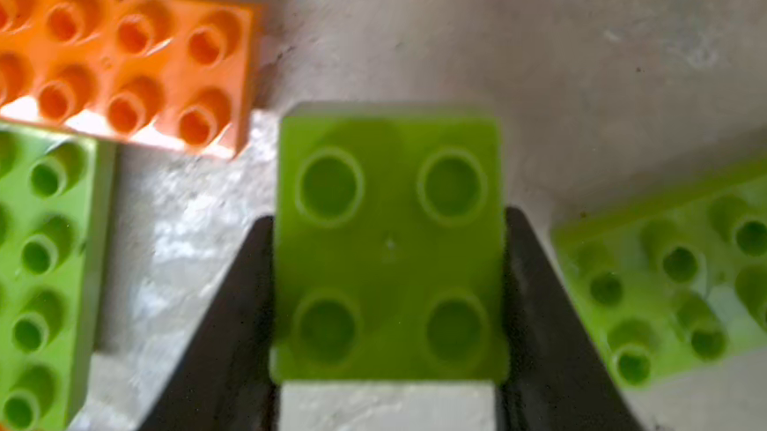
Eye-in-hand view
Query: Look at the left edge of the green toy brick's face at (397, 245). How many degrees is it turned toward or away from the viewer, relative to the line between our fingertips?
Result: 1° toward the viewer
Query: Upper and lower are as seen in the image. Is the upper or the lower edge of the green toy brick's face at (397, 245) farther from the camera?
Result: the lower edge
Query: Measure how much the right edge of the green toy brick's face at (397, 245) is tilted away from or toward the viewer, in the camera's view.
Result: 2° away from the viewer
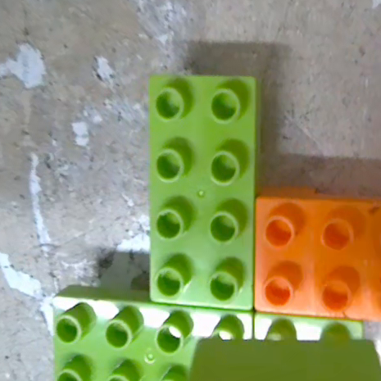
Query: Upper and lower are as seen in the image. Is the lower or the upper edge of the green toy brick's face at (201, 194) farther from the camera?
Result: the lower edge
